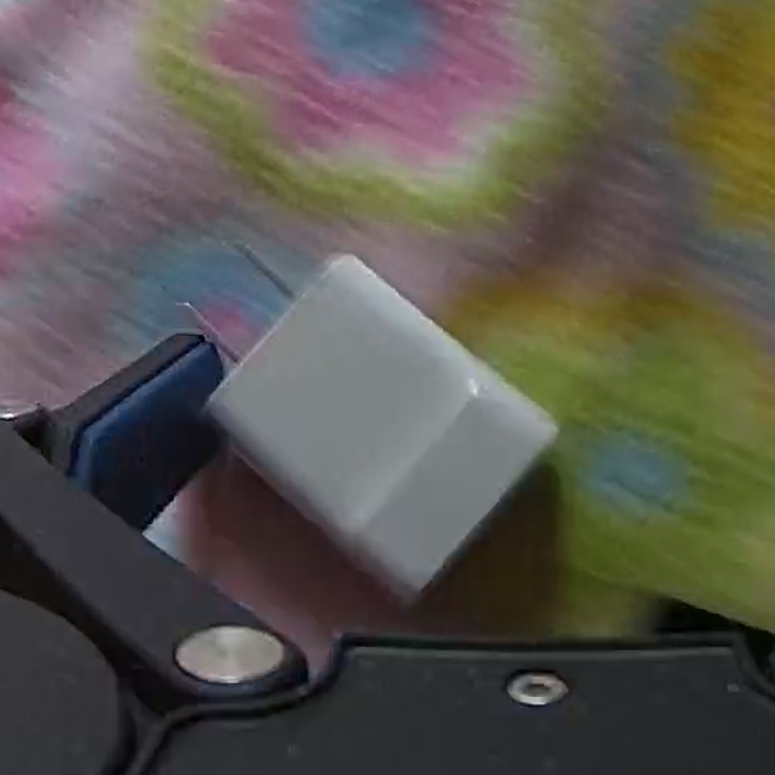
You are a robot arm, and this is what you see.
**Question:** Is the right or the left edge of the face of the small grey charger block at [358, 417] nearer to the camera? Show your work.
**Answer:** Normal (right, down, forward): x=-0.16, y=-0.09, z=-0.98
Result: Right.

